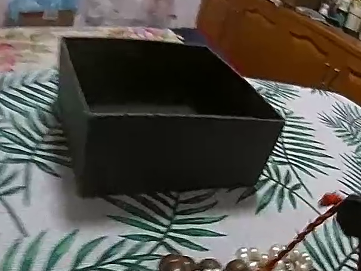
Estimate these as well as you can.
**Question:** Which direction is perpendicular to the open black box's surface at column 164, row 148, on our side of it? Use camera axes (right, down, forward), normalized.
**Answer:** [0.35, 0.58, -0.74]

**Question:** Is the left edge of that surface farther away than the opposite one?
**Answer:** no

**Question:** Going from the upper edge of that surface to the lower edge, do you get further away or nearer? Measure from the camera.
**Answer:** further away

